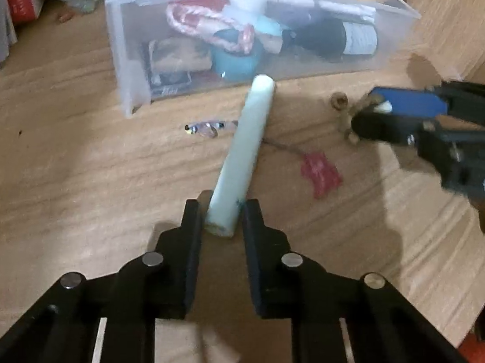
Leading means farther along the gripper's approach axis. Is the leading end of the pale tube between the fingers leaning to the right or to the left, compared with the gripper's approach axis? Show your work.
Ends: upper (266, 75); lower (215, 234)
Axis, lower to upper (right, down, forward): [0.26, -0.84, 0.47]
Fingers: [-0.08, -0.40, 0.91]
Result: to the right
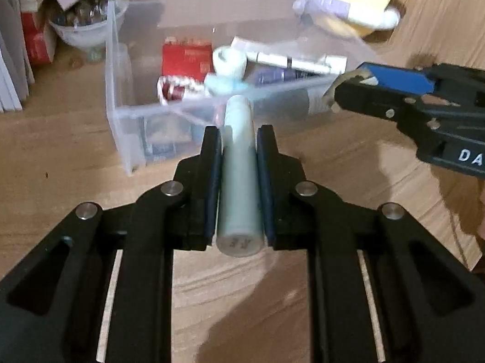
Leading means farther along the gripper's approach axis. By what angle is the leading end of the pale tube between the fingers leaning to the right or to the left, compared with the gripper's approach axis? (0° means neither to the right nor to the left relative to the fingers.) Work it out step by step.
Ends: upper (237, 95); lower (241, 257)
Axis, lower to upper (right, down, forward): [-0.02, -0.73, 0.68]
Fingers: [-0.02, -0.63, 0.78]
Result: 0°
